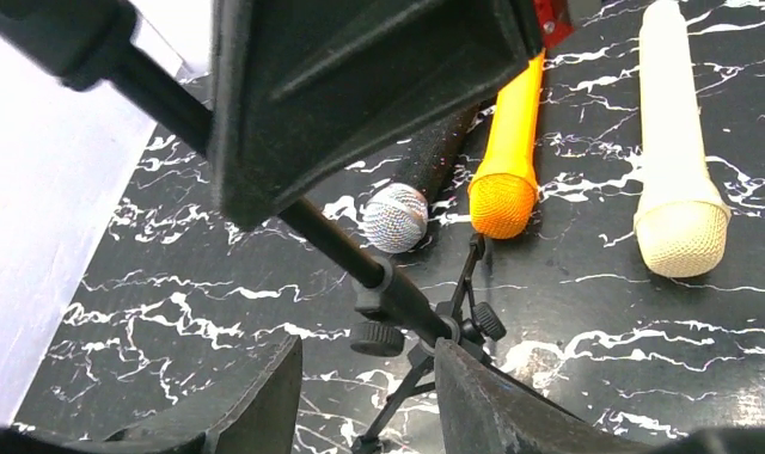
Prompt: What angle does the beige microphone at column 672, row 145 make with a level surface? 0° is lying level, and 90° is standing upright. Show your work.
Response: Ends: lower column 686, row 277; upper column 658, row 0
Axis, upper to lower (right, down, forward): [-0.22, 0.79, -0.58]
Up: [-0.39, -0.53, -0.75]
Result: 6 deg

